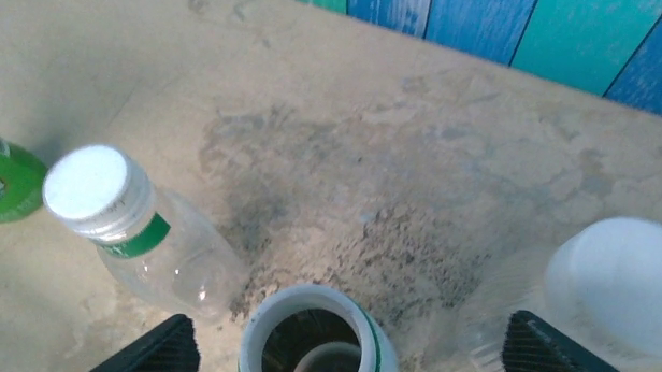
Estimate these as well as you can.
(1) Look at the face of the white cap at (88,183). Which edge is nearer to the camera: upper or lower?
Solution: lower
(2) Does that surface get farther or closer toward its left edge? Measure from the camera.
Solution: farther
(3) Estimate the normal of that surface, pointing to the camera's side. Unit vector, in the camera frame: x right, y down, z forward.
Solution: [-0.07, -0.45, -0.89]
